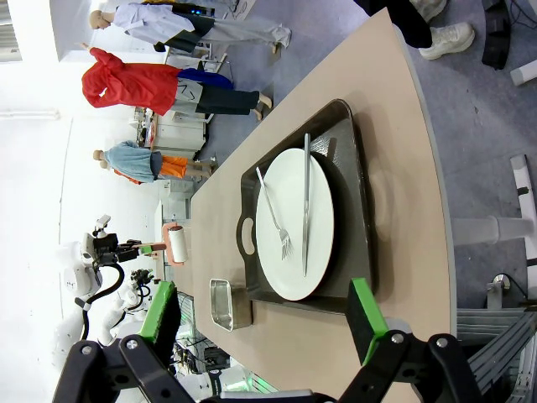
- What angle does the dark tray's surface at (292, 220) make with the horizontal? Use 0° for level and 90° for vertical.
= 4 degrees
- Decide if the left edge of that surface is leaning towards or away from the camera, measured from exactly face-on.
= Away
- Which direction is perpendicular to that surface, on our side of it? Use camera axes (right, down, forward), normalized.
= x=-0.86, y=-0.06, z=-0.51
